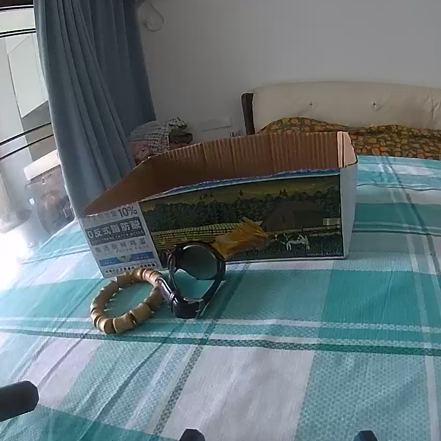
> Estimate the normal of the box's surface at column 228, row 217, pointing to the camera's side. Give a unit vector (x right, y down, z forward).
(-0.25, 0.42, -0.87)
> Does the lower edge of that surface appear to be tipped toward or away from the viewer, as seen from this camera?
away
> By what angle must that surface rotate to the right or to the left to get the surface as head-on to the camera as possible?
turn it 15 deg right
